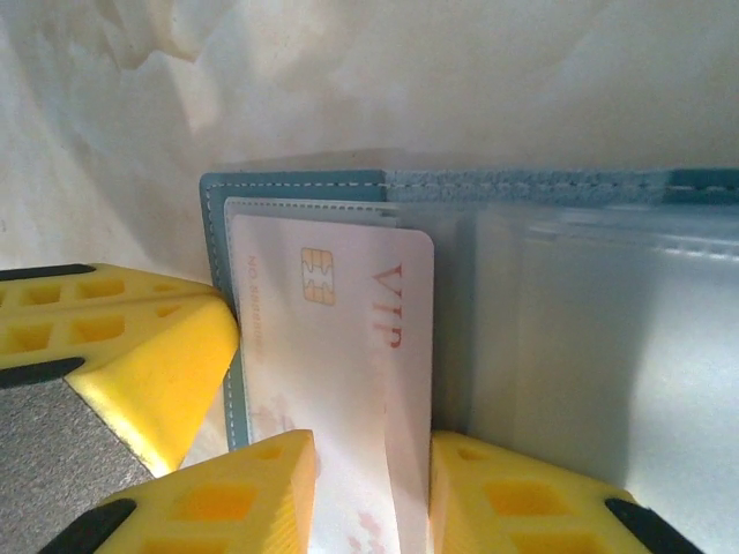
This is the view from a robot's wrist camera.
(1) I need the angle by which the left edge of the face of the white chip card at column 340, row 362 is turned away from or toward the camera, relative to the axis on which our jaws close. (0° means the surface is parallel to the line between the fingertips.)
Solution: 37° away
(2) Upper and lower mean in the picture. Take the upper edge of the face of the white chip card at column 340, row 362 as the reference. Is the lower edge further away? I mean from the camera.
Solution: Yes
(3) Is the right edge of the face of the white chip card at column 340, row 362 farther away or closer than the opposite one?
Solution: Closer
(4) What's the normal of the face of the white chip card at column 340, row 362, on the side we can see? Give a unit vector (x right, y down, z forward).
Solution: x=-0.60, y=0.22, z=-0.77
